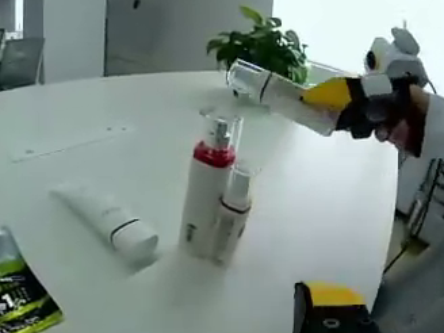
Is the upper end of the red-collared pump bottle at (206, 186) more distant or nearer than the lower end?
nearer

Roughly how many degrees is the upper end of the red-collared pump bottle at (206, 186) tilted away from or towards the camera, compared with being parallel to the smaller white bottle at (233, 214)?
away by 2°

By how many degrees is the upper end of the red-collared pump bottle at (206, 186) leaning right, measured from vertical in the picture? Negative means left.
13

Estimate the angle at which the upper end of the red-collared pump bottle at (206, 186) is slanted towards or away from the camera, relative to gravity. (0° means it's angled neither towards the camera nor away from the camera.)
away by 4°

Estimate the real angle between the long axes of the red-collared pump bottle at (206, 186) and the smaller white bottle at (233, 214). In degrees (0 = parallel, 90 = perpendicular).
4°

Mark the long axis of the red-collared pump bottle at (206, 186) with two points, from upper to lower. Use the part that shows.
(220, 117) and (188, 254)

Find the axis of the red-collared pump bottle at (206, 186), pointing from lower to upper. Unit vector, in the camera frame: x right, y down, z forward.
x=0.21, y=-0.90, z=-0.38

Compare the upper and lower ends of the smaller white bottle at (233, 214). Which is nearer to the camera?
upper

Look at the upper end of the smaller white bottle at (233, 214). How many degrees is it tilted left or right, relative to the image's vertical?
right by 14°

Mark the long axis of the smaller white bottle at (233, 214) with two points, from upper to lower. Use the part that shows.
(244, 164) and (219, 263)

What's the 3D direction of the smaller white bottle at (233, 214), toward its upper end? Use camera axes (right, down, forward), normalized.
x=0.16, y=-0.90, z=-0.41

